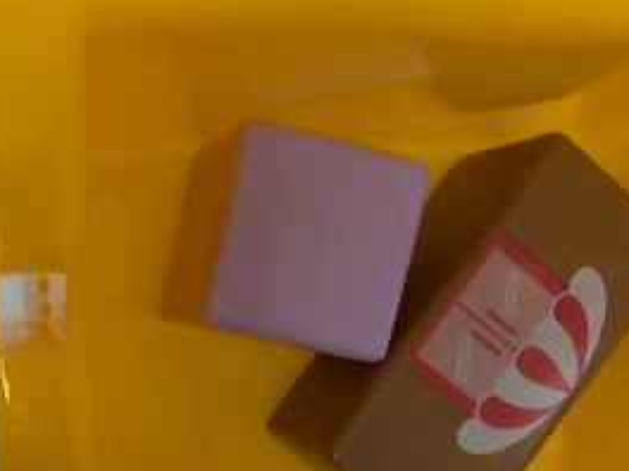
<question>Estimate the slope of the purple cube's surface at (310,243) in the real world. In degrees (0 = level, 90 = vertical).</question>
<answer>25 degrees</answer>
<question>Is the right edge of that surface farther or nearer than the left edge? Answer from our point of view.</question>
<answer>Farther</answer>
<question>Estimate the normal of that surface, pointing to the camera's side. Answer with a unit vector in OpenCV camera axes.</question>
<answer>[0.28, 0.03, -0.96]</answer>
